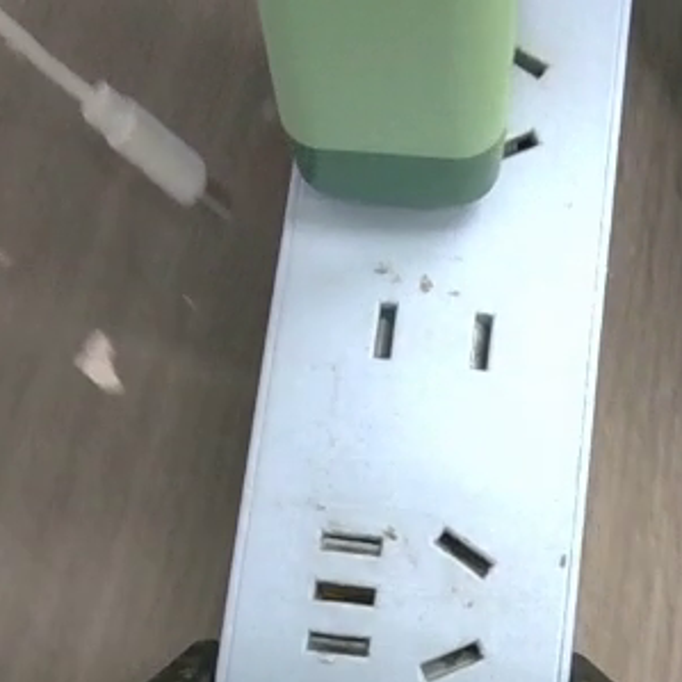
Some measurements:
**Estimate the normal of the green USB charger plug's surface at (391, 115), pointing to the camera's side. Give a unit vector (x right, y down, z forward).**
[-0.14, 0.86, -0.48]

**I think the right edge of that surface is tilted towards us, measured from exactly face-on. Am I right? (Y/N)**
Y

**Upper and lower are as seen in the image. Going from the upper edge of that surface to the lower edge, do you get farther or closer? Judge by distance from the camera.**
Farther

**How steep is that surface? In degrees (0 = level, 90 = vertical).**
90 deg

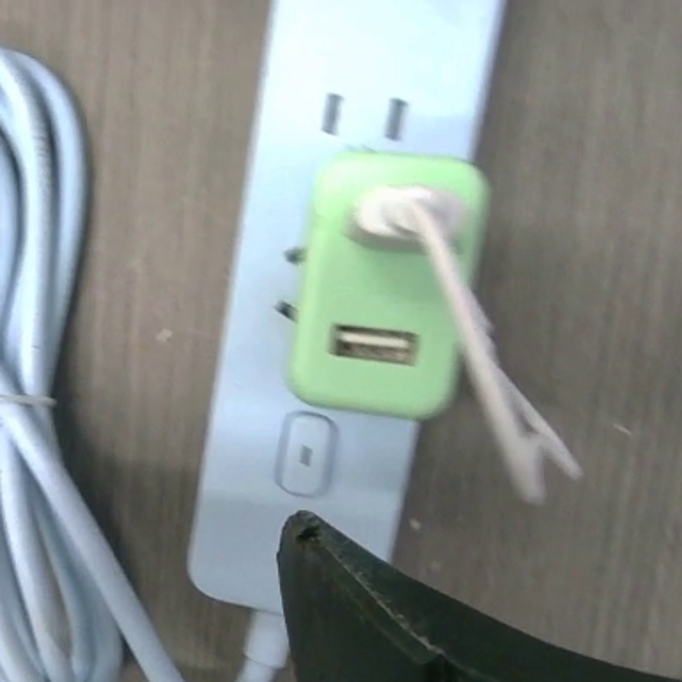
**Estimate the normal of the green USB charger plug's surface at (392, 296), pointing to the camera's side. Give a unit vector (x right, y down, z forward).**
[-0.01, 0.09, -1.00]

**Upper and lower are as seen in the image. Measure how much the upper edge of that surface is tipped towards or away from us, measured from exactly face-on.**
Towards us by 2 deg

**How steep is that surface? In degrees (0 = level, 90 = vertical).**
3 deg

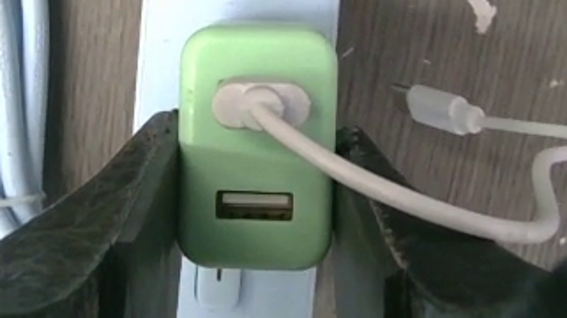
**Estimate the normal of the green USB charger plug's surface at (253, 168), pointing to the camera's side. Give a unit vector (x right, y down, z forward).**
[-0.03, 0.24, -0.97]

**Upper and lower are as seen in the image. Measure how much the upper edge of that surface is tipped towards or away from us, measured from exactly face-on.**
Towards us by 15 deg

